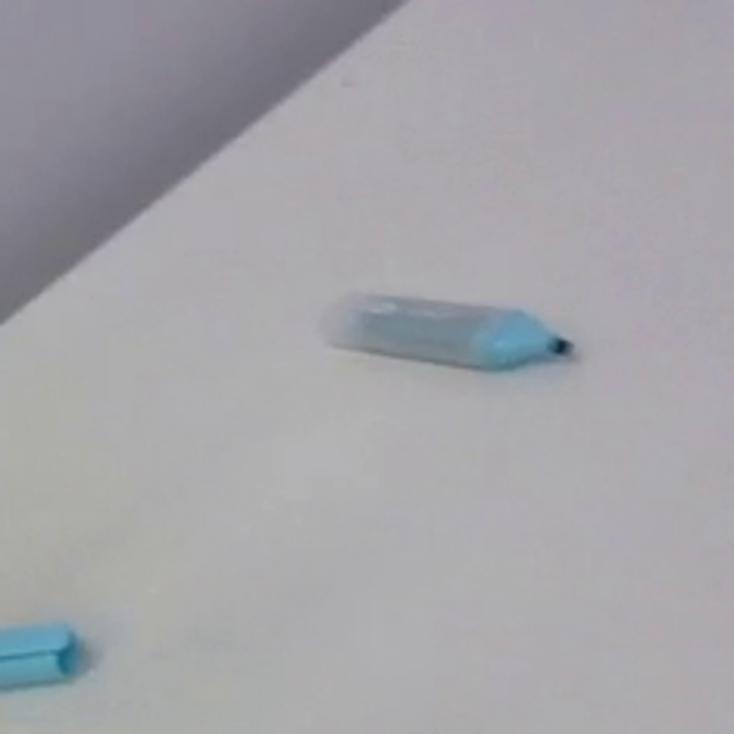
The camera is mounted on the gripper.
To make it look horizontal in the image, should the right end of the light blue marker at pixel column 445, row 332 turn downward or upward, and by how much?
turn it 8° upward
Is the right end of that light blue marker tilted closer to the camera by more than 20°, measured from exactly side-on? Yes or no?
yes
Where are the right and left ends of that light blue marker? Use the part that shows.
column 573, row 349 and column 327, row 316
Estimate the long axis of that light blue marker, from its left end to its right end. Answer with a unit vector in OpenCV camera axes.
(0.71, 0.18, -0.68)
